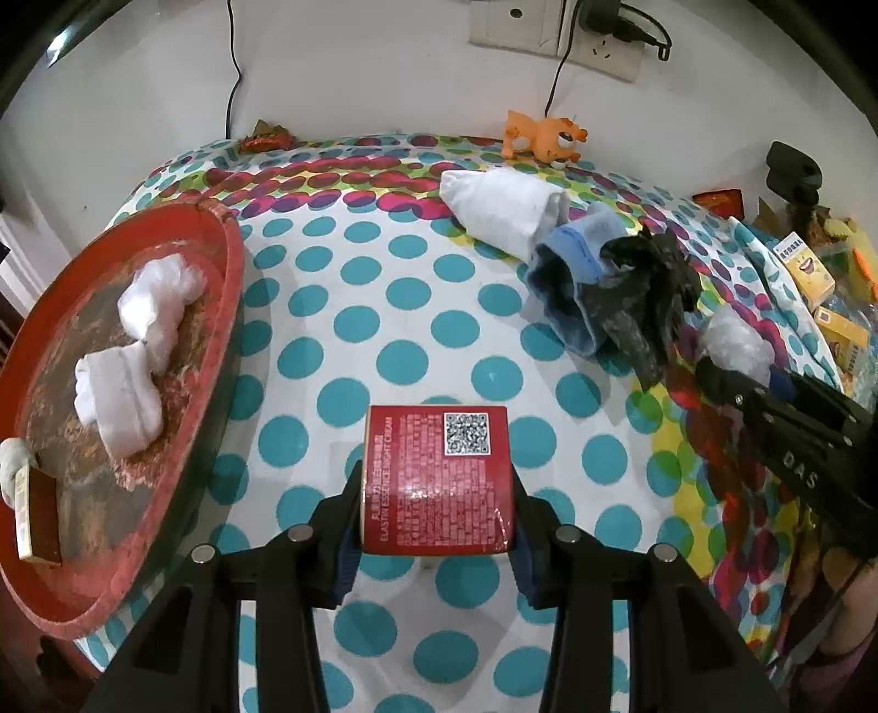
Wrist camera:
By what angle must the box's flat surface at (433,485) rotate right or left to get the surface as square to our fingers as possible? turn it right by 2 degrees
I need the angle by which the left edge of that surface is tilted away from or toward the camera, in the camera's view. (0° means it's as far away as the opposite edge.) away from the camera by 1 degree
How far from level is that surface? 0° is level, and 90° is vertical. 6 degrees
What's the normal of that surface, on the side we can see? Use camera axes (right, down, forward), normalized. x=0.01, y=-0.46, z=-0.89
